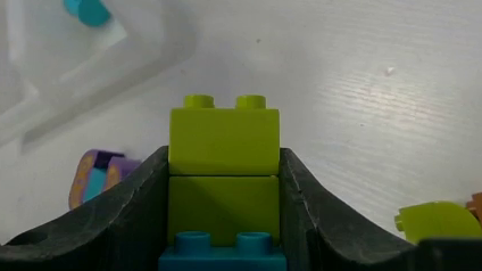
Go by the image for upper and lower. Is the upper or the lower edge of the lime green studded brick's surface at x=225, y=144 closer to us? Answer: lower
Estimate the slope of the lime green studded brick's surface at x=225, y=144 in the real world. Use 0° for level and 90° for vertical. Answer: 33 degrees
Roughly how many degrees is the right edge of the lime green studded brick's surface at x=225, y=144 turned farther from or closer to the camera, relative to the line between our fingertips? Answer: farther by 2 degrees
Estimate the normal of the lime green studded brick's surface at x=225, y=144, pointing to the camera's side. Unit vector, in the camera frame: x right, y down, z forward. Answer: [0.02, -0.23, -0.97]
